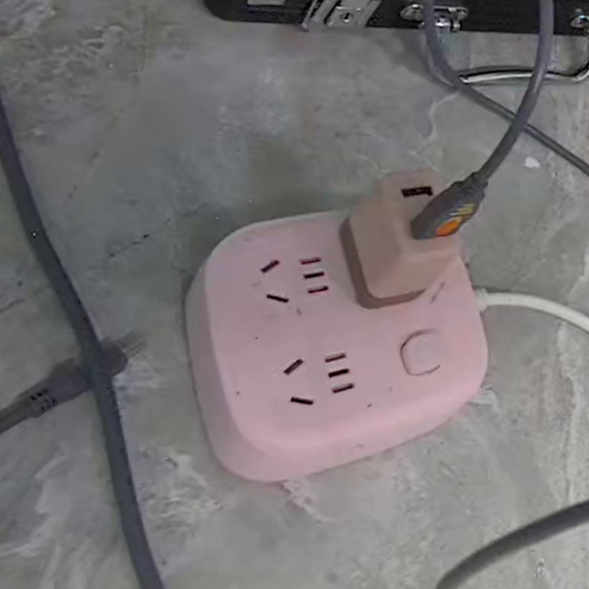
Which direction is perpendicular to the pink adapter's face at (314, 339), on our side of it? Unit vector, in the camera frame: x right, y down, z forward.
x=0.23, y=-0.41, z=-0.88

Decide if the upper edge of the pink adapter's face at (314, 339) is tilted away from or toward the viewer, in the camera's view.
Away from the viewer

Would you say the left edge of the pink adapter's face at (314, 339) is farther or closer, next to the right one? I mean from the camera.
Closer

